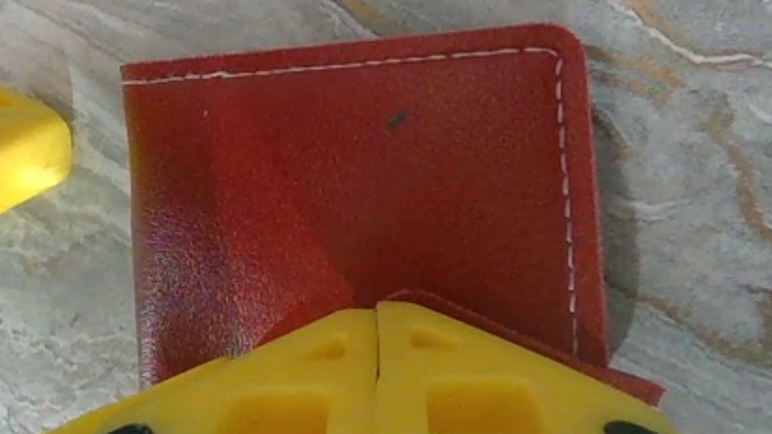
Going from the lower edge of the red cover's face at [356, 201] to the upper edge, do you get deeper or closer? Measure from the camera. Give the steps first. Normal (right, down, forward): [-0.49, 0.16, -0.86]
Result: Closer.
